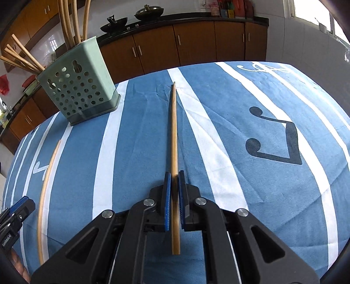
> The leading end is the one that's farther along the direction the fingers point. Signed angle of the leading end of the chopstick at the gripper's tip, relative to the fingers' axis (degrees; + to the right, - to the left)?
-1
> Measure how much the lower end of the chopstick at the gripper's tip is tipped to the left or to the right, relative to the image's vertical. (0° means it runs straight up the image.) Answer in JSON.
{"direction": "none", "degrees": 0}
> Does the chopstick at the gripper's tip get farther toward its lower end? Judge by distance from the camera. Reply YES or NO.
NO
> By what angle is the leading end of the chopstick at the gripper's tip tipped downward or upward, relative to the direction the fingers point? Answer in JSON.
{"direction": "up", "degrees": 37}
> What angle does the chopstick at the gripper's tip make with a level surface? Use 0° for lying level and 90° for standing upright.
0°.
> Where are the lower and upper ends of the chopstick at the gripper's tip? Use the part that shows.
<175, 254> and <173, 82>
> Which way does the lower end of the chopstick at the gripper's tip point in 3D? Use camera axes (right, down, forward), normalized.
[0.01, 0.78, -0.62]
